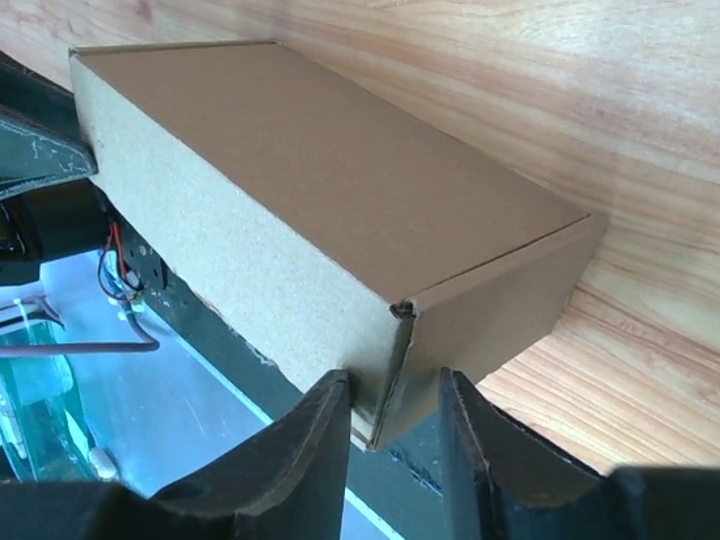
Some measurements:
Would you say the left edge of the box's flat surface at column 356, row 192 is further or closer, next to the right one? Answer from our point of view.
closer
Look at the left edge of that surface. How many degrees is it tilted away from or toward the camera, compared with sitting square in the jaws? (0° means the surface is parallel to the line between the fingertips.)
11° toward
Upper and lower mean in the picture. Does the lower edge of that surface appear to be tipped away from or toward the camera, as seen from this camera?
toward
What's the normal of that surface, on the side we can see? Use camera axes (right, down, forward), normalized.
[0.14, -0.81, -0.57]
